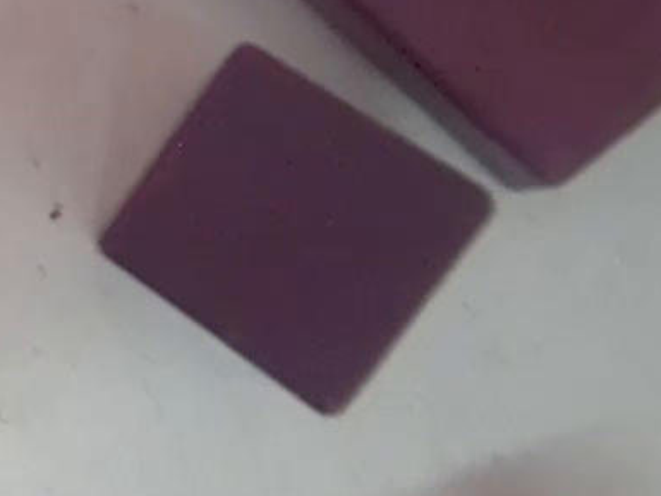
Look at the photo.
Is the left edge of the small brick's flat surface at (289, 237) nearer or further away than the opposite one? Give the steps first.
Normal (right, down, forward): x=0.21, y=0.06, z=-0.98
Result: nearer
